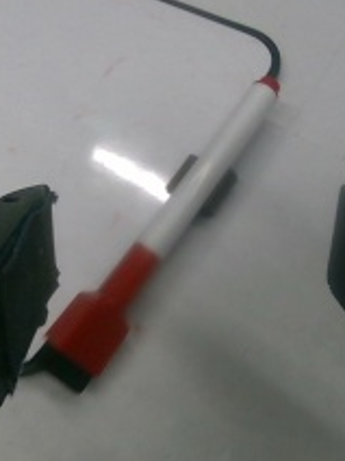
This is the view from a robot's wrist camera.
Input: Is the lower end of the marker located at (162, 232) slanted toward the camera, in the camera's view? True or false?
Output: true
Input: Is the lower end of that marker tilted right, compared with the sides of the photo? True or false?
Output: false
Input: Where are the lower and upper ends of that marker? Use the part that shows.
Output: (46, 389) and (274, 79)
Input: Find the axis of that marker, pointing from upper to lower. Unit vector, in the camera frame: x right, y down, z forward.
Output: [-0.55, 0.76, -0.35]
